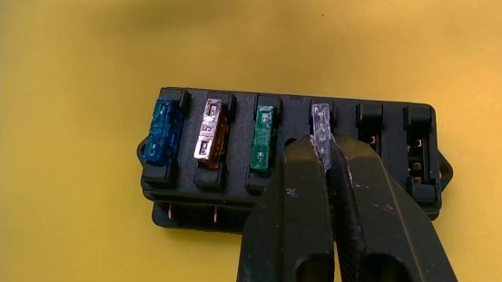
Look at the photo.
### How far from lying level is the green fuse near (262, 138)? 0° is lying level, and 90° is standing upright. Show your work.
Ends: upper (265, 106); lower (260, 172)
Axis, lower to upper (right, down, forward): x=0.08, y=-0.96, z=0.27
Up: x=-0.09, y=-0.29, z=-0.95
Result: 0 deg.

